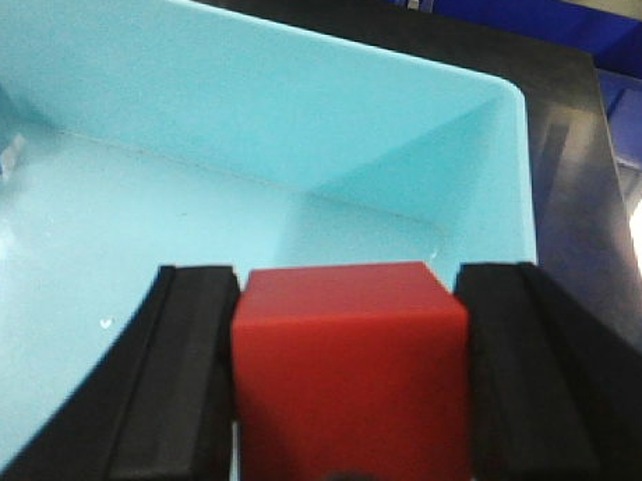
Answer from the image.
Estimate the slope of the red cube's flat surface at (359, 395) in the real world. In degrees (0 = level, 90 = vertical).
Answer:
59°
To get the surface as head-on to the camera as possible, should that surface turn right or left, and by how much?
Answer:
turn it left by 5°
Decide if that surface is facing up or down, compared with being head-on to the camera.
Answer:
down
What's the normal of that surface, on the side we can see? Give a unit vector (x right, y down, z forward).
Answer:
[0.03, 0.32, -0.95]
